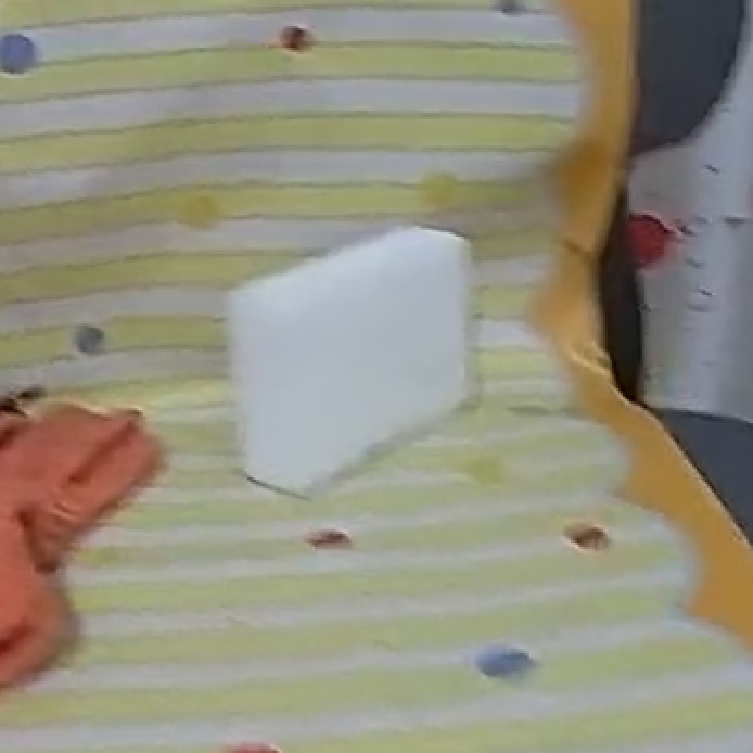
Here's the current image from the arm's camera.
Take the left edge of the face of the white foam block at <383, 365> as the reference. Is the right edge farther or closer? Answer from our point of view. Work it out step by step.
Normal (right, down, forward): x=0.75, y=0.16, z=-0.64
Result: farther
